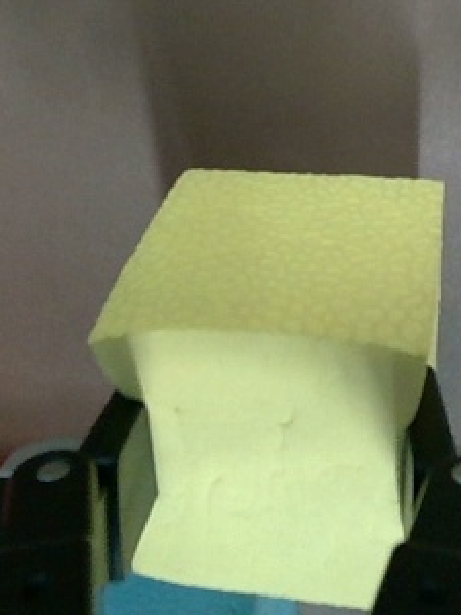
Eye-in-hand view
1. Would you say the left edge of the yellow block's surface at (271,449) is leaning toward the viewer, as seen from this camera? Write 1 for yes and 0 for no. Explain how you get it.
Normal (right, down, forward): [-0.24, 0.56, -0.79]
Result: 0
